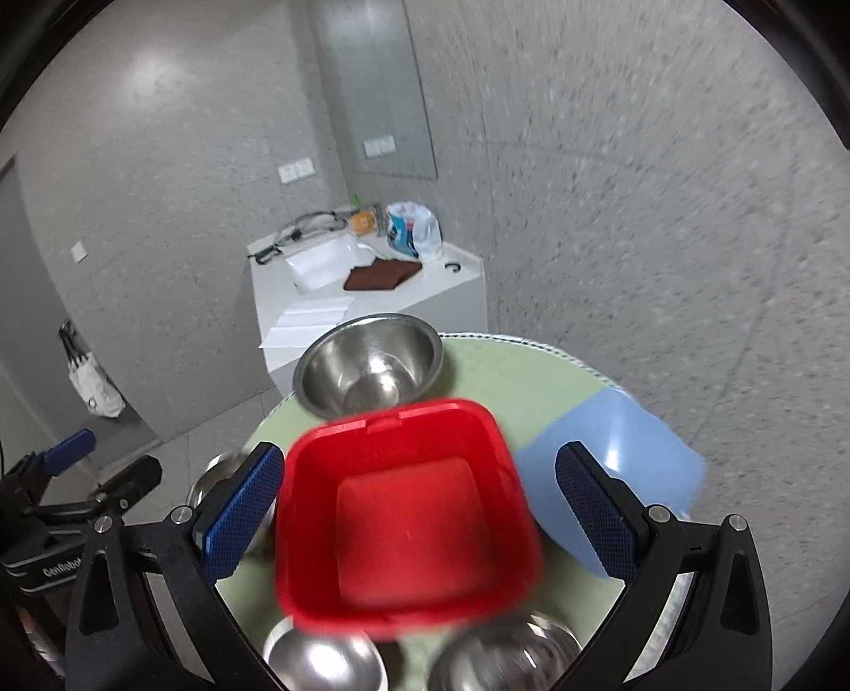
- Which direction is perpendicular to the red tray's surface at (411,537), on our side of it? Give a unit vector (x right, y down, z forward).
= [-0.16, -0.76, -0.63]
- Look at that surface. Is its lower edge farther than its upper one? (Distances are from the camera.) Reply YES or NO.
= NO
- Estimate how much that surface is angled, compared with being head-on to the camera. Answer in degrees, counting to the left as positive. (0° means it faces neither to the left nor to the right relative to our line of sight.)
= 11
